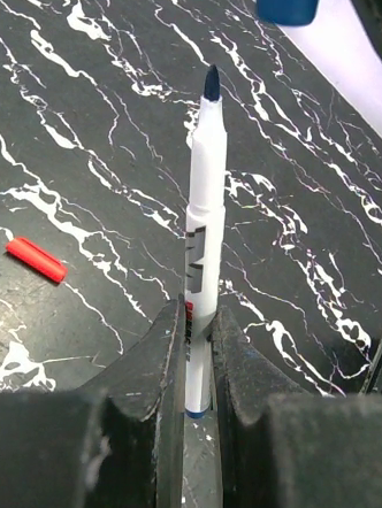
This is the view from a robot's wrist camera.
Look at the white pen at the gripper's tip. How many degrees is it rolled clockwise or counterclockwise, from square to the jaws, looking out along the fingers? 3 degrees clockwise
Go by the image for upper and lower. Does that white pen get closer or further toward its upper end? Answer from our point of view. Closer
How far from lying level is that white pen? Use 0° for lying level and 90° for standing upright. 51 degrees
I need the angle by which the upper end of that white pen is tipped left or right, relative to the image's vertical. 3 degrees right
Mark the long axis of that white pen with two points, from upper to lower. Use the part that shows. (215, 66) and (194, 417)
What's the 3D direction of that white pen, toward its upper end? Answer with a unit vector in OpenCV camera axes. (0.03, -0.82, -0.57)
